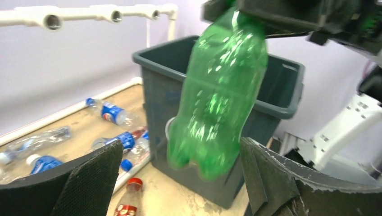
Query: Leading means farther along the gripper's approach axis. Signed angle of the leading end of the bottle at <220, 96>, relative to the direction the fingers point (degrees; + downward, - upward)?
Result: -49
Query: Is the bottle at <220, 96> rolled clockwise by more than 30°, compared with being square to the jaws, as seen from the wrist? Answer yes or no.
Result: No
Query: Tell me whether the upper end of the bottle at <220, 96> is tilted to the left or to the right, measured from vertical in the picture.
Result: To the right
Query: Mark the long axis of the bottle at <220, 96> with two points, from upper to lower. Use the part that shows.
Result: <245, 9> and <196, 176>
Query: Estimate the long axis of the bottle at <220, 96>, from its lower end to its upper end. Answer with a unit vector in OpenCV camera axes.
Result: x=0.26, y=-0.96, z=-0.11
